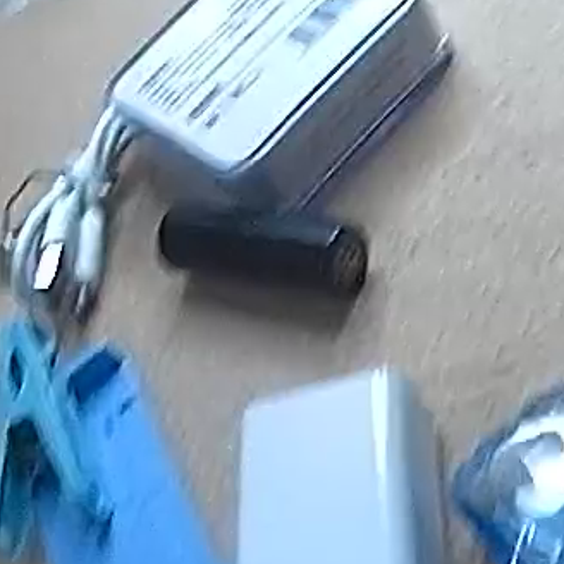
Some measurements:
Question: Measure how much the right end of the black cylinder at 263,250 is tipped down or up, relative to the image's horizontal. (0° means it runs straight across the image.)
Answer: down by 8 deg

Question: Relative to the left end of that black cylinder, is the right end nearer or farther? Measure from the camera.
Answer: nearer

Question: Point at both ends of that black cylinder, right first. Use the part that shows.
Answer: 369,264 and 157,236

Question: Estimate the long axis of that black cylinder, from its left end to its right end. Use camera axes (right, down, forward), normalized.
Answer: [0.80, 0.13, -0.58]

